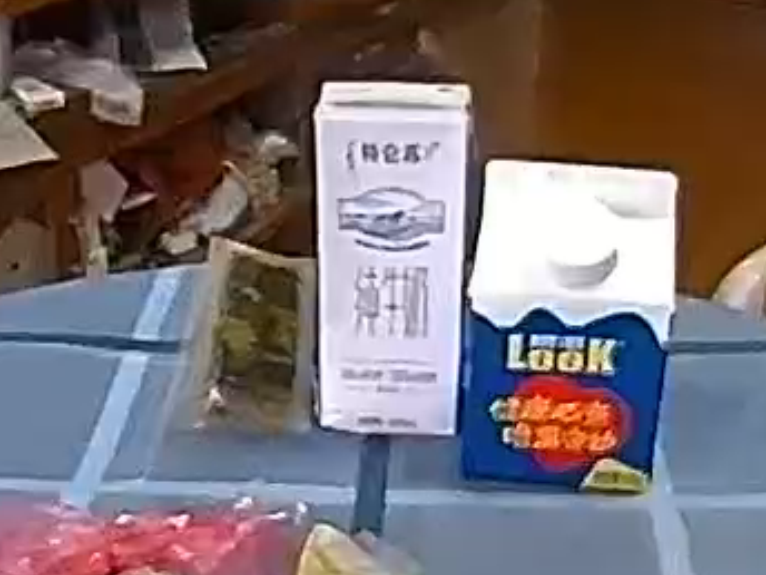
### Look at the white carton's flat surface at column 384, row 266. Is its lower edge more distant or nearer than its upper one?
More distant

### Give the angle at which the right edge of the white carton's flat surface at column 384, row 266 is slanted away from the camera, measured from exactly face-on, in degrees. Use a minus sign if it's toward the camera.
-5

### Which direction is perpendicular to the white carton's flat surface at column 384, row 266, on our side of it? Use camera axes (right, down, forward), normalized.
[-0.08, 0.43, -0.90]

